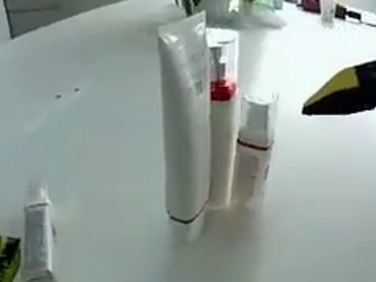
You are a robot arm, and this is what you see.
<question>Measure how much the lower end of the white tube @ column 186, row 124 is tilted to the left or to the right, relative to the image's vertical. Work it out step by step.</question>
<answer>Ends: lower column 185, row 235; upper column 183, row 13
Result: Right by 1 degree</answer>
